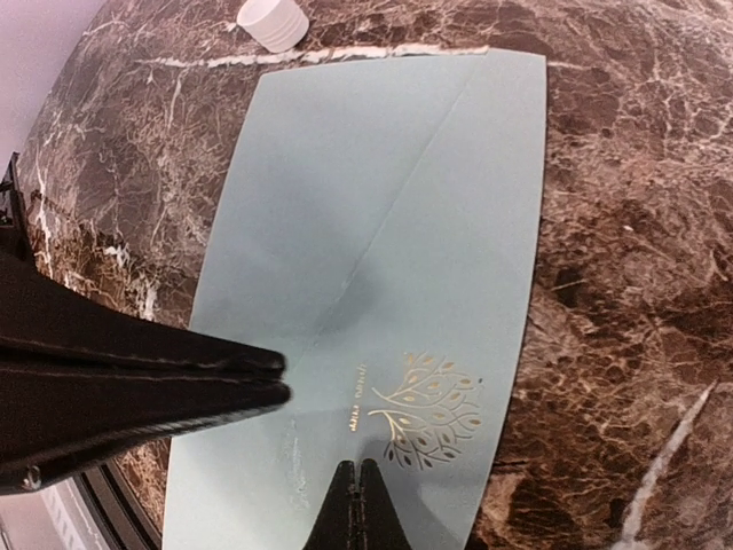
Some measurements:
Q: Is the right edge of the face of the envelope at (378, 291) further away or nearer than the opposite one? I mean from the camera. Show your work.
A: Normal (right, down, forward): x=-0.42, y=-0.20, z=-0.89
Result: Nearer.
